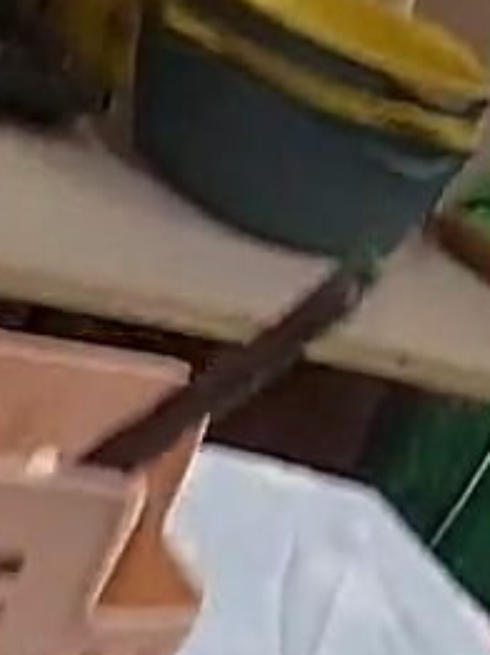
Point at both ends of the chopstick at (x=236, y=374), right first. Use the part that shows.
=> (x=382, y=268) and (x=88, y=480)
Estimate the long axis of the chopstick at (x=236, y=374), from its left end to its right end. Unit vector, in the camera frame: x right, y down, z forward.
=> (0.80, -0.57, -0.19)
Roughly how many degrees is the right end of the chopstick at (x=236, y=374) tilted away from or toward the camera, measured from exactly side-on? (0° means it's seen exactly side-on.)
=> Toward by 13°
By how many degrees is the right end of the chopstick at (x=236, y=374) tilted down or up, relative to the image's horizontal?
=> Up by 36°
